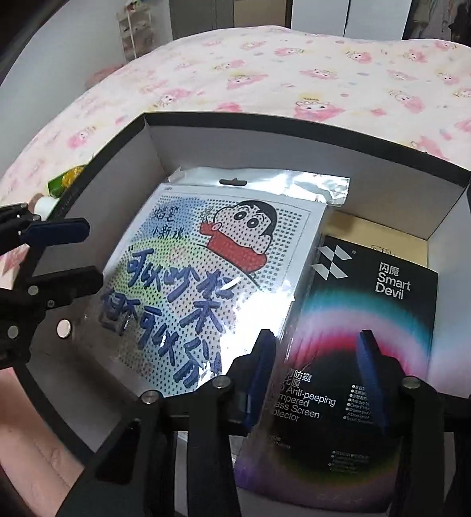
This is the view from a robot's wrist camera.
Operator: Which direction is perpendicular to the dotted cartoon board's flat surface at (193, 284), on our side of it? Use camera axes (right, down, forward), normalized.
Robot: [-0.30, -0.50, -0.81]
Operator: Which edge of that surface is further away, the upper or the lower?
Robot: the upper edge
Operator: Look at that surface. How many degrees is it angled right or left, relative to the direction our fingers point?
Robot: left by 2 degrees
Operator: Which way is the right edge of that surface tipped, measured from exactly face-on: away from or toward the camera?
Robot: toward the camera
